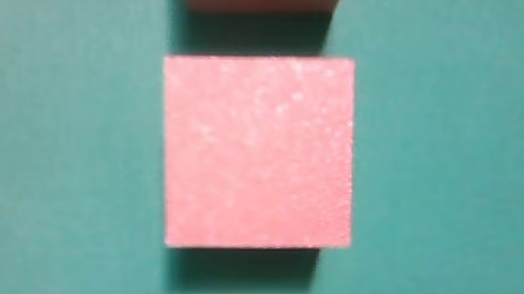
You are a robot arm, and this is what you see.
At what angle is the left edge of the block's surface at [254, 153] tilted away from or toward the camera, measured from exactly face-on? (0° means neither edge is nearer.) Toward the camera by 1 degree
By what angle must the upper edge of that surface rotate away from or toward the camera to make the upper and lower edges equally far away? Turn it toward the camera by 4 degrees
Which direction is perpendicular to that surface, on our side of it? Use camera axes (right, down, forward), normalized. [0.03, -0.08, -1.00]
